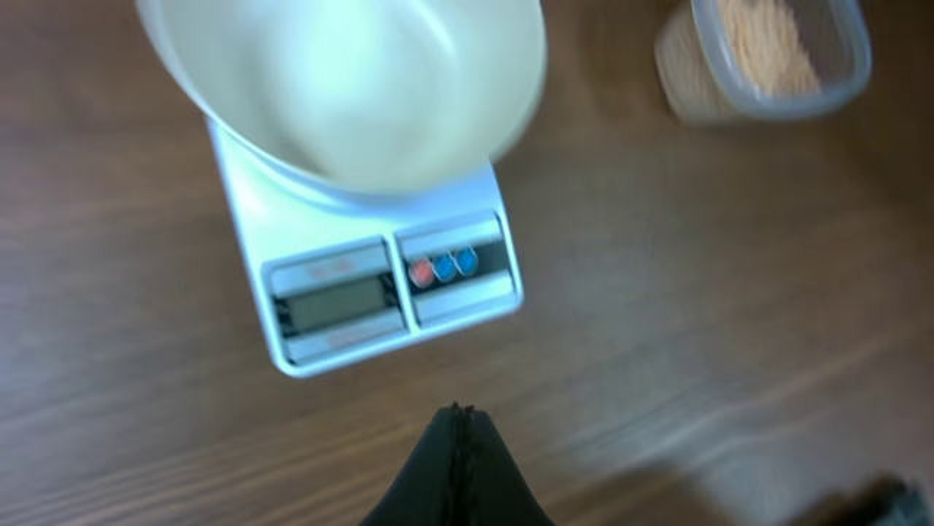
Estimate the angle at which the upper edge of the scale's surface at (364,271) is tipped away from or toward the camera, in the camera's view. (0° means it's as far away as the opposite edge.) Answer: 2 degrees away from the camera.
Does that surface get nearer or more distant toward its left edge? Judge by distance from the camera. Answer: Nearer.
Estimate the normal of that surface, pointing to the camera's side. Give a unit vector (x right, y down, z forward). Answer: [0.36, -0.04, -0.93]
